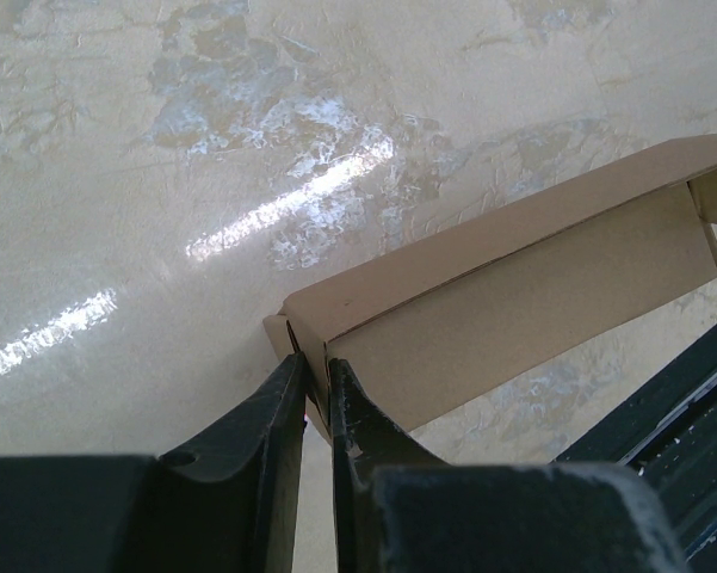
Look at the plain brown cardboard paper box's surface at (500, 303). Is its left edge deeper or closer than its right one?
Closer
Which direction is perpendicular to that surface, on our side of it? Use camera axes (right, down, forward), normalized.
[0.34, 0.07, -0.94]
